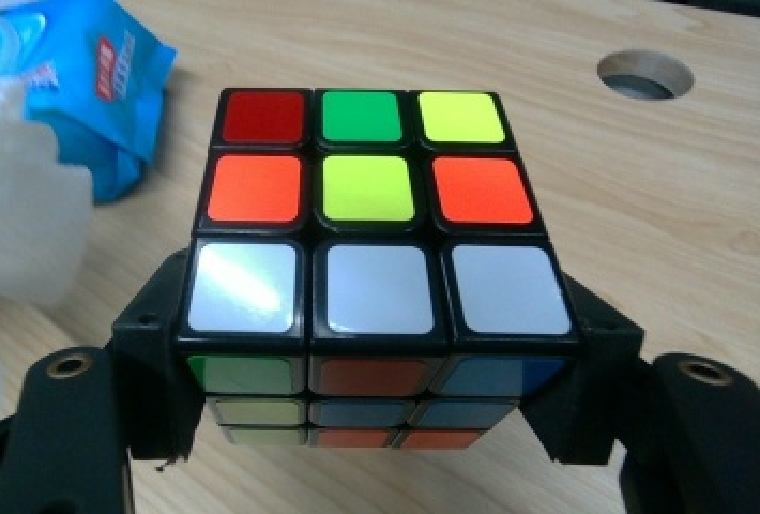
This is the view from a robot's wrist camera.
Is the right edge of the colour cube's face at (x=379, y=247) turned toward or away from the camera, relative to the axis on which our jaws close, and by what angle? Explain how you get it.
Normal (right, down, forward): [0.14, -0.50, -0.85]
Line between the fingertips: [0.99, 0.01, 0.16]
Result: 0 degrees
